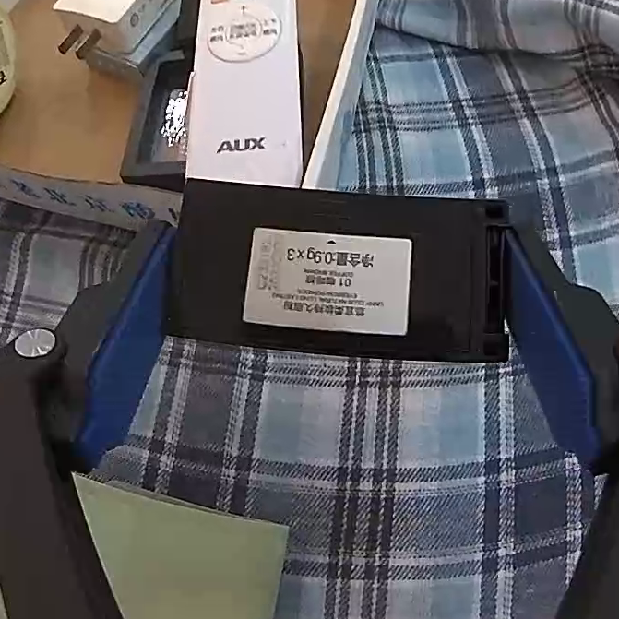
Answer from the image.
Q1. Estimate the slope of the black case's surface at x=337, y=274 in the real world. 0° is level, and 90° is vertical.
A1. 17 degrees

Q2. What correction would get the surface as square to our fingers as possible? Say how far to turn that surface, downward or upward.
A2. turn it downward by 42 degrees

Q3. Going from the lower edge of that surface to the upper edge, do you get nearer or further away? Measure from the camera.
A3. further away

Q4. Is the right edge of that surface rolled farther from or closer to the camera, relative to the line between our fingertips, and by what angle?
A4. closer to the camera by 3 degrees

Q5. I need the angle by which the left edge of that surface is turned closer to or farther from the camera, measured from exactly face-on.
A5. farther from the camera by 2 degrees

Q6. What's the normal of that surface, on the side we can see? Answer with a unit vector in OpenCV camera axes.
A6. (-0.08, -0.08, -0.99)

